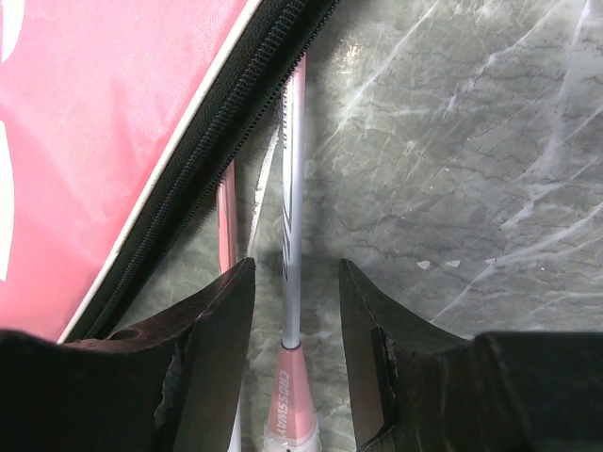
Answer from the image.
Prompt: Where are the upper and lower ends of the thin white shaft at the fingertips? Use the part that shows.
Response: x=294, y=56 and x=290, y=348

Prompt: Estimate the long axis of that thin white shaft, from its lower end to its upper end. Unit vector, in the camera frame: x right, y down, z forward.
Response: x=0.02, y=-0.94, z=-0.34

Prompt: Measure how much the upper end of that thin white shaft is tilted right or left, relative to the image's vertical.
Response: right by 1°

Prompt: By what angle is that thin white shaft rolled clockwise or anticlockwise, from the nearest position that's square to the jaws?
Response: clockwise by 2°

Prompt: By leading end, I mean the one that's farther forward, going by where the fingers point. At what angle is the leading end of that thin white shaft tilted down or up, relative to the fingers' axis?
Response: up by 59°

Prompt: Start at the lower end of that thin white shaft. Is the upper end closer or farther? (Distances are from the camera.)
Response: closer

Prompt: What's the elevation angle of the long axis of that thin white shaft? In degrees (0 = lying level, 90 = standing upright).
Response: 2°

